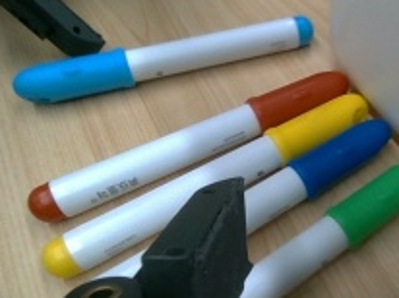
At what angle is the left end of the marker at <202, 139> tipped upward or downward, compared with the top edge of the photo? 23° down
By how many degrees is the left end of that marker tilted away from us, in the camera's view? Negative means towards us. -5
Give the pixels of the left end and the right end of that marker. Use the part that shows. <31, 213> and <346, 77>
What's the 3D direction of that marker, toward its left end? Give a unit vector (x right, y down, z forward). (-0.91, 0.42, -0.06)
